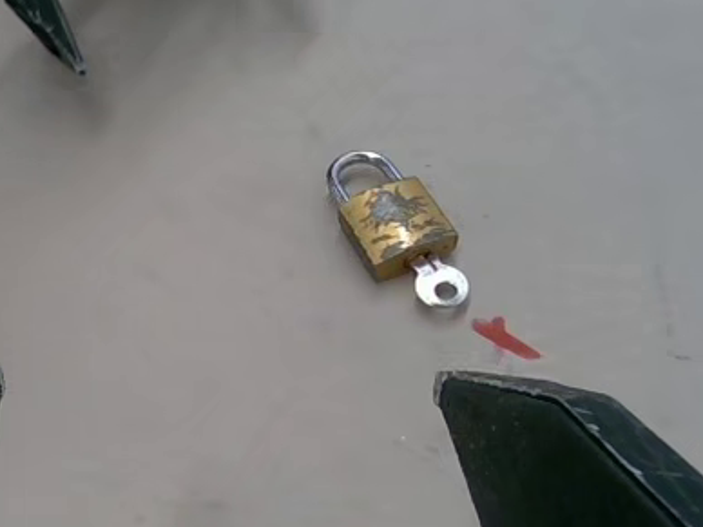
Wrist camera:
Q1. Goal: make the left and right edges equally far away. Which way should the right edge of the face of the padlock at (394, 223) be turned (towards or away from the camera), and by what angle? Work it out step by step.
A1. Normal (right, down, forward): (0.03, -0.61, -0.79)
Result: turn it towards the camera by 5 degrees

